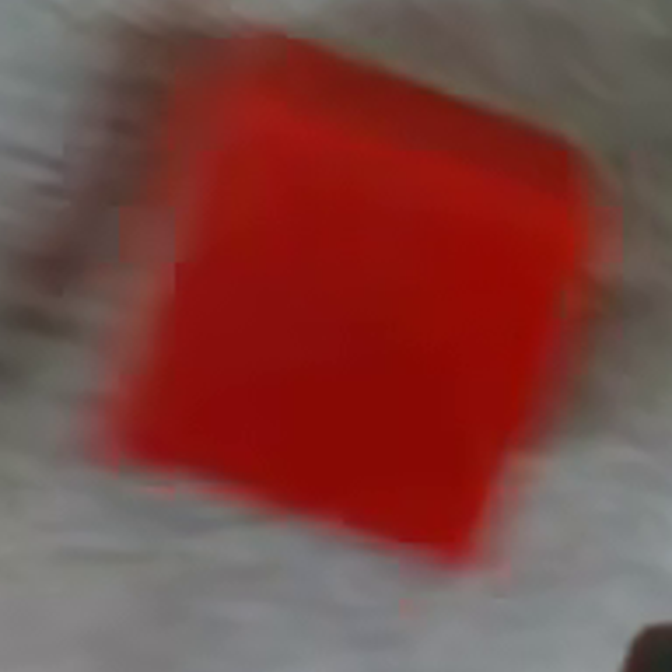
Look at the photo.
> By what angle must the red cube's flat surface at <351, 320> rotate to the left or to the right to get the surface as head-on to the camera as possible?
Turn it 5° to the right.
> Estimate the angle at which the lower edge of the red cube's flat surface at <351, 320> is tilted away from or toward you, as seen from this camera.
13° away from me.
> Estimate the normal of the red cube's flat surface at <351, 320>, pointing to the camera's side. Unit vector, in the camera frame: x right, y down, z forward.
x=-0.09, y=0.22, z=-0.97
